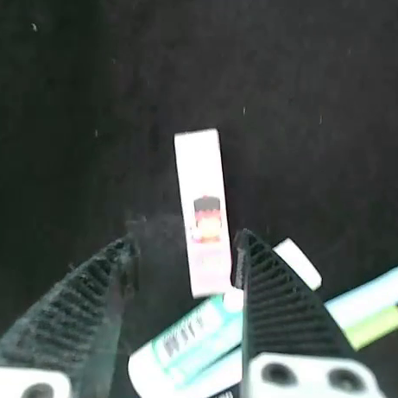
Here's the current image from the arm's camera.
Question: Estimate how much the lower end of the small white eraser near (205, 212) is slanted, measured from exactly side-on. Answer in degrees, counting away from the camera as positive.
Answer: 8

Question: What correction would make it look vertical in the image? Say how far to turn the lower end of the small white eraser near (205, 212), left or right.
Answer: Turn it 7 degrees left

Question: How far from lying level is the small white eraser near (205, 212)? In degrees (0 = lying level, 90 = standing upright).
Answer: 2 degrees

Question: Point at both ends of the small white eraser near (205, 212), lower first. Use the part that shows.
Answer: (215, 295) and (195, 131)

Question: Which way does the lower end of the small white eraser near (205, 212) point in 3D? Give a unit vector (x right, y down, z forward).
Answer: [0.12, 0.99, 0.09]

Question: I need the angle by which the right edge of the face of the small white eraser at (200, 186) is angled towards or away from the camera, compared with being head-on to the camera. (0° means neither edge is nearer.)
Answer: 2 degrees towards

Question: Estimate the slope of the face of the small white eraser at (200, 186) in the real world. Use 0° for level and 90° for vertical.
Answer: 6 degrees

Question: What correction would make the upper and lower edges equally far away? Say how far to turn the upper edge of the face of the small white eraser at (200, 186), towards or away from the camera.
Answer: Turn it 1 degree away from the camera

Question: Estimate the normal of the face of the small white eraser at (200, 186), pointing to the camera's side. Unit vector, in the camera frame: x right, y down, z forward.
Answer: [-0.04, 0.06, -1.00]

